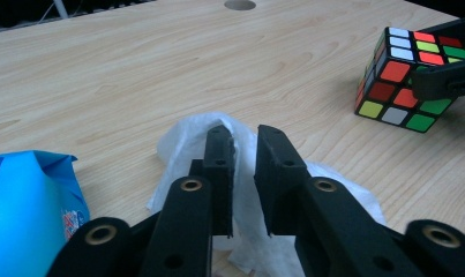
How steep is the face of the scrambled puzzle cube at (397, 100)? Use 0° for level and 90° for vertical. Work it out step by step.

Normal (right, down, forward): [-0.39, 0.68, -0.62]
Up: [0.05, -0.68, -0.73]
Result: 88 deg

